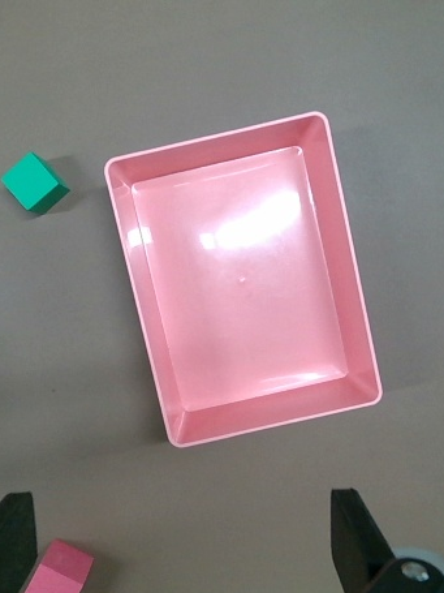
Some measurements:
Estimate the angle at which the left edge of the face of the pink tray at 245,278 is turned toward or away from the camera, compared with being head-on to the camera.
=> toward by 3°
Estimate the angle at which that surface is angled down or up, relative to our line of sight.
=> down by 2°
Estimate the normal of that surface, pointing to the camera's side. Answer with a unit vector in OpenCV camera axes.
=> (0.00, 0.07, -1.00)
